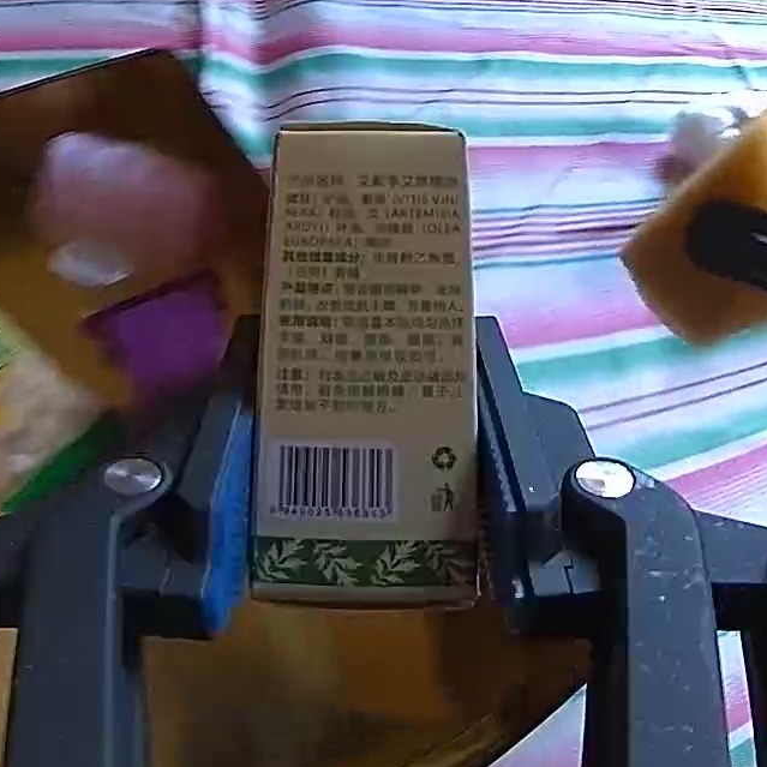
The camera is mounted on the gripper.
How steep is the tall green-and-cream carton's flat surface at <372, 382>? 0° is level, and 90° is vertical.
18°
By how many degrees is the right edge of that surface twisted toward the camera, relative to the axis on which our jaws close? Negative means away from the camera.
1
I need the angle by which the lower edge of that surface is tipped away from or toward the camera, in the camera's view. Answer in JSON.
{"direction": "toward", "degrees": 9}
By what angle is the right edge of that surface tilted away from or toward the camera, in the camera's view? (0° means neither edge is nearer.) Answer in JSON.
{"direction": "away", "degrees": 1}
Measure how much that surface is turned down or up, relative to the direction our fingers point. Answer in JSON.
{"direction": "up", "degrees": 43}
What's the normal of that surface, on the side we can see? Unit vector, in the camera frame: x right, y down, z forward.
(0.03, -0.15, -0.99)
